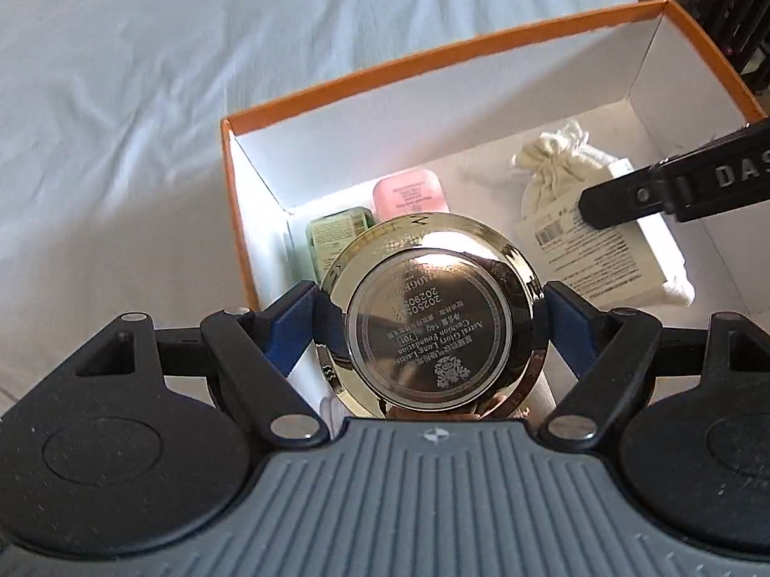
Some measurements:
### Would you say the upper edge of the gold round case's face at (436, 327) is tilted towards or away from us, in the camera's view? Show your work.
Normal (right, down, forward): (-0.07, 0.08, -0.99)
Result: Towards.

